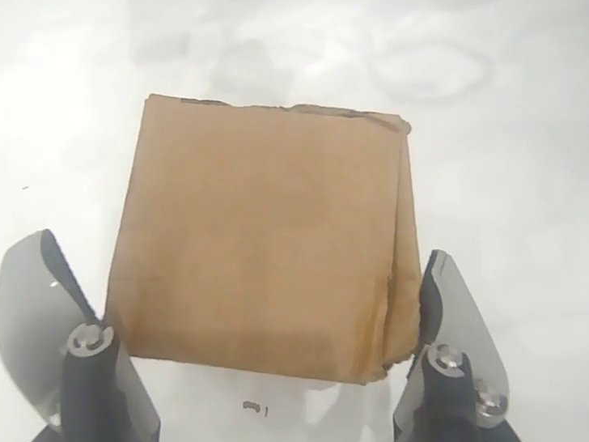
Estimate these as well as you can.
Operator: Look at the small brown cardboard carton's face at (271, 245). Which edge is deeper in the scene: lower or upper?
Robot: upper
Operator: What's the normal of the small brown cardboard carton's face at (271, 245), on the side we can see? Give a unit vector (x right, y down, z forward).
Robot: (-0.01, -0.28, -0.96)
